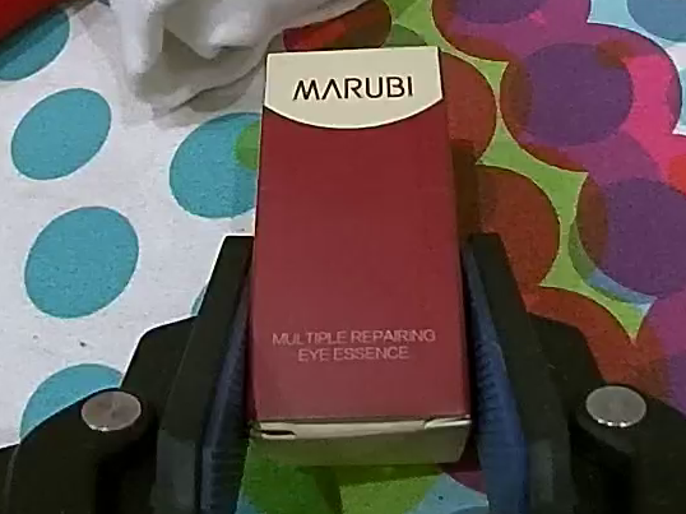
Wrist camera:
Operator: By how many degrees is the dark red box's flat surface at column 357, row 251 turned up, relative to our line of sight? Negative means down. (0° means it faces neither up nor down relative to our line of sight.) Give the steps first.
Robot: Normal (right, down, forward): (-0.06, -0.43, -0.90)
Result: 26
